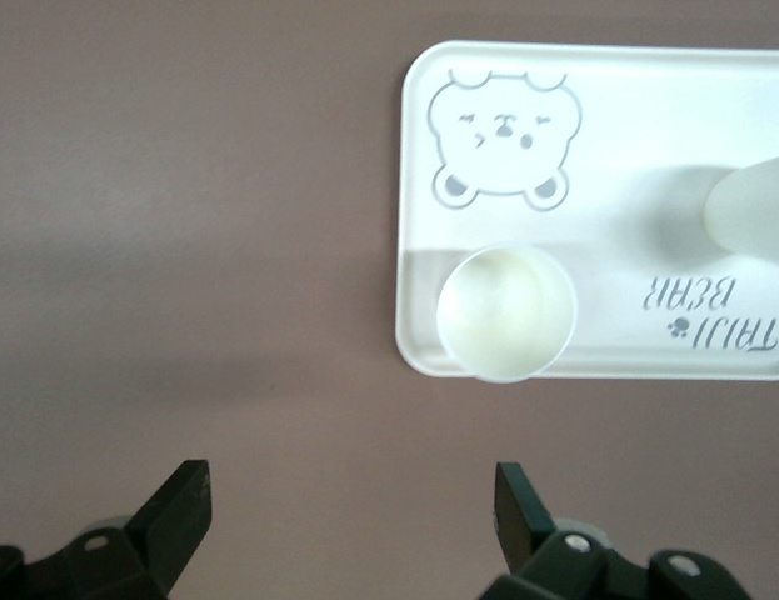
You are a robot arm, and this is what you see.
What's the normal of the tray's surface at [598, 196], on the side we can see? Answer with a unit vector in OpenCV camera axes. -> [0.03, 0.17, -0.98]
